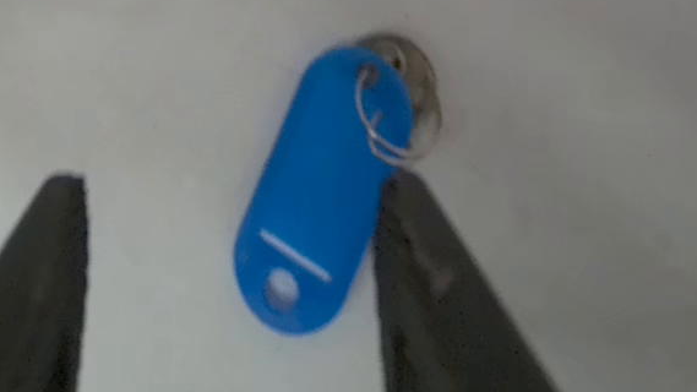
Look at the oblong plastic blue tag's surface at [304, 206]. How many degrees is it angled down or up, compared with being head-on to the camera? Down by 12°.
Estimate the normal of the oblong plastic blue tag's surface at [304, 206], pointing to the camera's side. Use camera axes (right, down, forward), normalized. x=-0.04, y=0.20, z=-0.98
